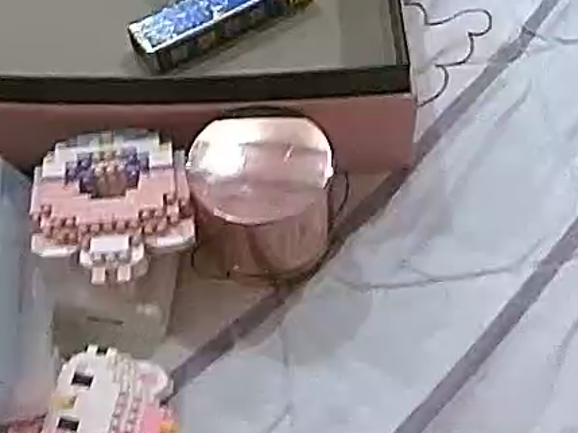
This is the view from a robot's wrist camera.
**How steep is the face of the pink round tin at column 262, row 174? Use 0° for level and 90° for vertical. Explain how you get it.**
Normal (right, down, forward): [0.01, -0.45, -0.89]
Up: [-0.05, -0.48, -0.88]
Result: 4 degrees

